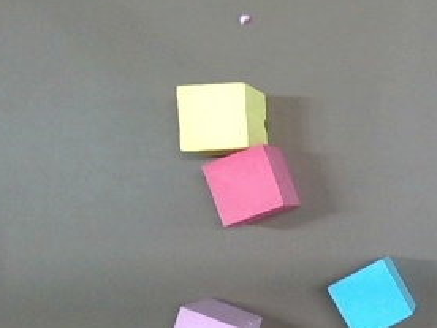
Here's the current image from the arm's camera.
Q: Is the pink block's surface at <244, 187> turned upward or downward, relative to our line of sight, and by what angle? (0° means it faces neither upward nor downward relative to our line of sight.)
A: 1 degree upward
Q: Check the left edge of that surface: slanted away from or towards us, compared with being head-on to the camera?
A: Away from us
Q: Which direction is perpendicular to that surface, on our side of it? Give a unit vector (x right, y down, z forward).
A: (-0.40, -0.05, -0.92)
